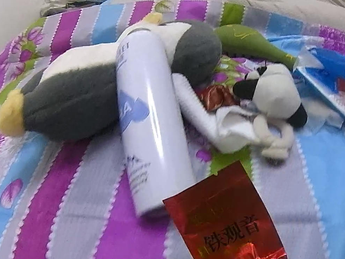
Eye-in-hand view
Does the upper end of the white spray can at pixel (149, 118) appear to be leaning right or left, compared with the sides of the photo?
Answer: Left
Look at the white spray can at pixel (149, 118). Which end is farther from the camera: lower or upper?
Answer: Upper
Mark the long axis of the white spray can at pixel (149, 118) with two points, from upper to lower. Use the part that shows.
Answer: (138, 29) and (168, 209)
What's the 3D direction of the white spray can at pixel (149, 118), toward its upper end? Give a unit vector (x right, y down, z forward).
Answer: [-0.20, -0.86, 0.47]
